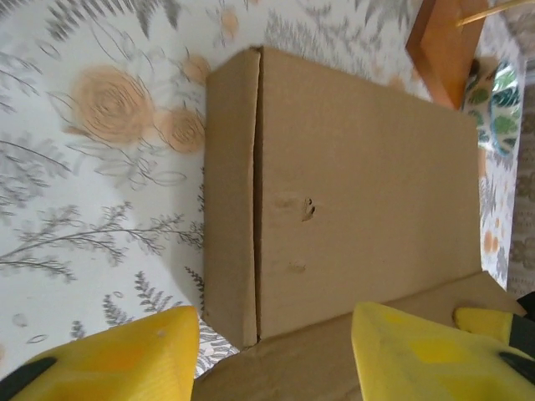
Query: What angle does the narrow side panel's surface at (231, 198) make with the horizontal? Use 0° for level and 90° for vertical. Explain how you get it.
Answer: Normal (right, down, forward): [-0.81, 0.00, -0.59]
Up: [0.63, 0.03, -0.77]
Result: 87 deg
